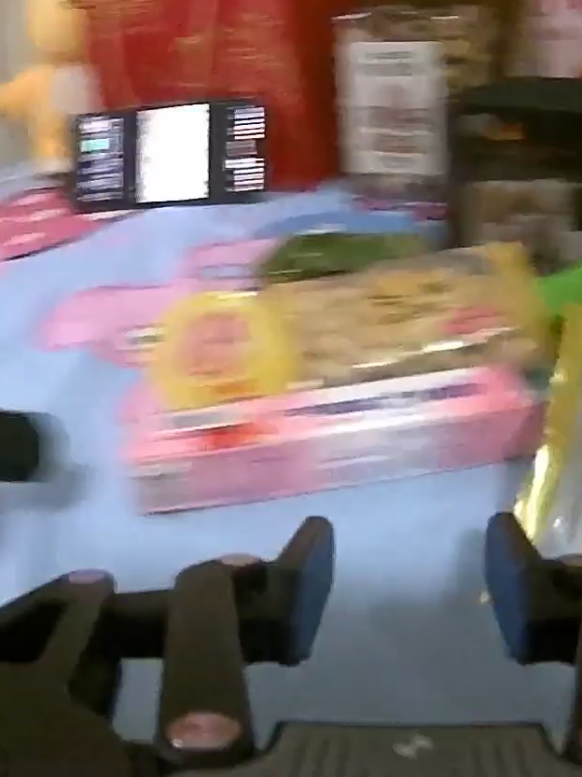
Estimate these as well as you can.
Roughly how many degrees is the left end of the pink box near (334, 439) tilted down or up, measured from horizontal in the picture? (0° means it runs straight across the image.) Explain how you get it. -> Ends: left (129, 472); right (539, 401)
Result: down by 10°
